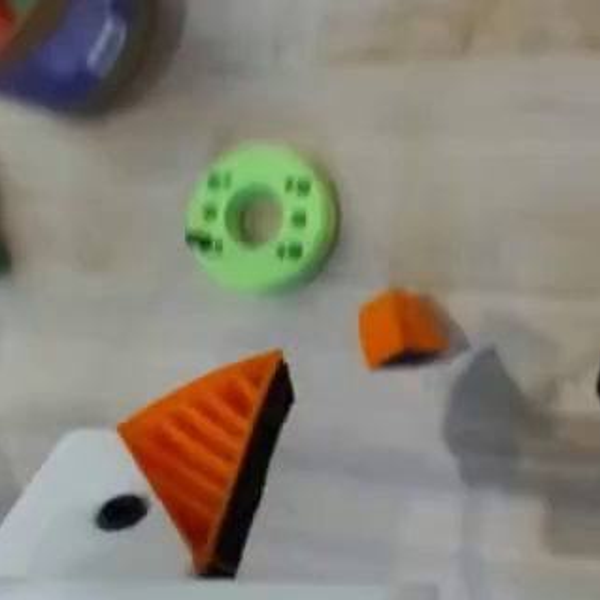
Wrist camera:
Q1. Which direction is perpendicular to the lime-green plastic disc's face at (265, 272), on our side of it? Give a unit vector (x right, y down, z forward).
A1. [-0.42, -0.09, -0.90]

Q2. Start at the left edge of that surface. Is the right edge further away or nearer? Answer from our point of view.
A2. nearer

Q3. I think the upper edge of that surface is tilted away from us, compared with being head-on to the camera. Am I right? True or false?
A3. true

